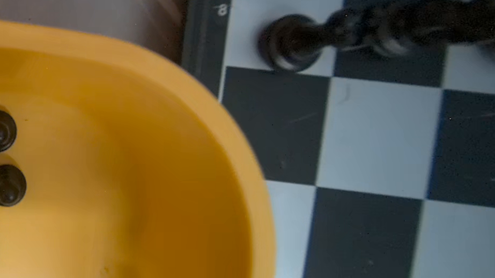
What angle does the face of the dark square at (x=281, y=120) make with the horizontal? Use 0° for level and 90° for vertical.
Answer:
1°
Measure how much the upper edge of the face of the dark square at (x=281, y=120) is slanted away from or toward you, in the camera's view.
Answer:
1° toward
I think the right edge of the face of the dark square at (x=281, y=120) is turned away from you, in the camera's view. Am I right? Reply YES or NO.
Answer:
YES
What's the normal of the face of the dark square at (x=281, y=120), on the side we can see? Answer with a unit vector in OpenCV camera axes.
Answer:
x=0.54, y=0.05, z=-0.84
